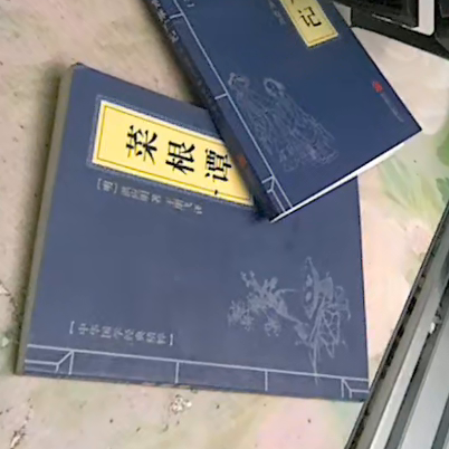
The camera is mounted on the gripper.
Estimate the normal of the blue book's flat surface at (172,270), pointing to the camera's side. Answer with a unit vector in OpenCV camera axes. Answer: [0.54, -0.25, -0.80]
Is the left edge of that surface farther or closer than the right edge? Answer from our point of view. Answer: closer
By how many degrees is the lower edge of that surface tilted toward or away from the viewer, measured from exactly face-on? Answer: toward by 14°
